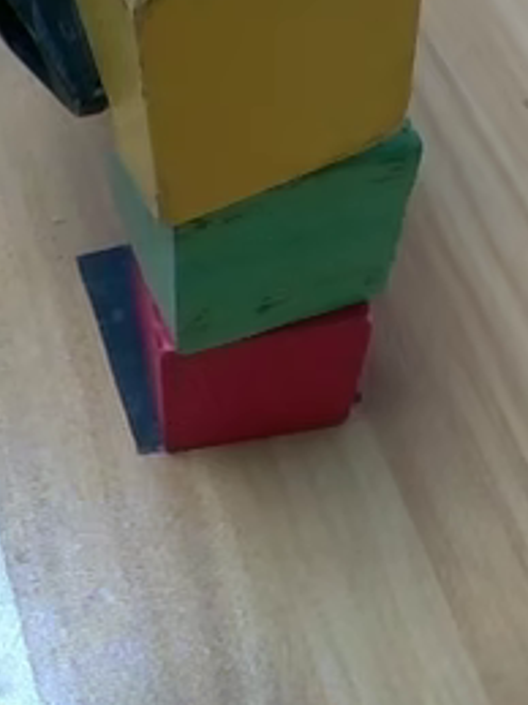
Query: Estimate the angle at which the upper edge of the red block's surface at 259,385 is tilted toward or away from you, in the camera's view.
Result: 59° toward
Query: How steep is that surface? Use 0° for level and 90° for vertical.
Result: 89°
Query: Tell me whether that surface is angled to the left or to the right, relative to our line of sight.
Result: right
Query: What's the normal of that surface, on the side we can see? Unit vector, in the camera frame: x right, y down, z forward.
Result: (0.23, 0.82, -0.52)
